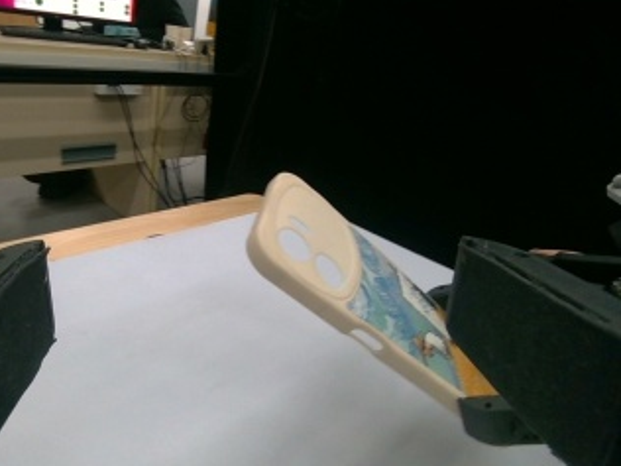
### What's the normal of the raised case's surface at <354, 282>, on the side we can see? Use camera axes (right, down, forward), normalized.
[0.65, -0.59, -0.48]

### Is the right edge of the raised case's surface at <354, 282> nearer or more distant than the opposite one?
more distant

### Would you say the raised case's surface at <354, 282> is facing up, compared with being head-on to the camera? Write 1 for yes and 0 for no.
1

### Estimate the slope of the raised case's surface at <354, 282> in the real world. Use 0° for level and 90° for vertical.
31°

